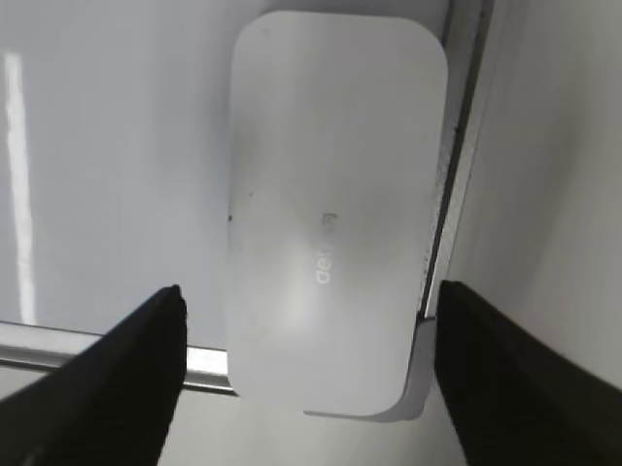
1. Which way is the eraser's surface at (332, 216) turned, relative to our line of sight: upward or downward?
Down.
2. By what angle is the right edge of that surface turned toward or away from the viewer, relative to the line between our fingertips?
4° toward.
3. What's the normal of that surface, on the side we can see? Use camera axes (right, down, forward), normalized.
x=-0.05, y=0.30, z=-0.95
